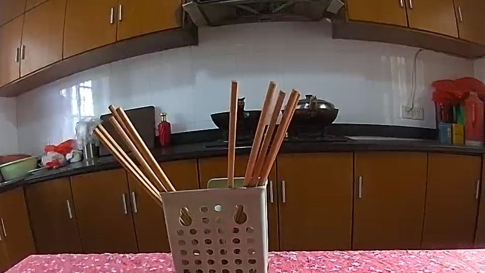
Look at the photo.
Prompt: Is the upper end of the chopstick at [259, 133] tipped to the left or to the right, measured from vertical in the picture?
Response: right

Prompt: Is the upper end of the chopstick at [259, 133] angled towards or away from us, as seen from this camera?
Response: towards

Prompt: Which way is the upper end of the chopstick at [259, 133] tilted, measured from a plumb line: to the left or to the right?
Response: right

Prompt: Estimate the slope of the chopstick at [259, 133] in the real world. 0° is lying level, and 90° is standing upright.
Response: 58°

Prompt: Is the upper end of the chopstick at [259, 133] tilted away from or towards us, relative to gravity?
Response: towards

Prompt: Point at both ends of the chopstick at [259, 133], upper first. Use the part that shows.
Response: [274, 81] and [246, 185]

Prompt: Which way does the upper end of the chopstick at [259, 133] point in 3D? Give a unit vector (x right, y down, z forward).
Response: [0.20, -0.86, -0.48]

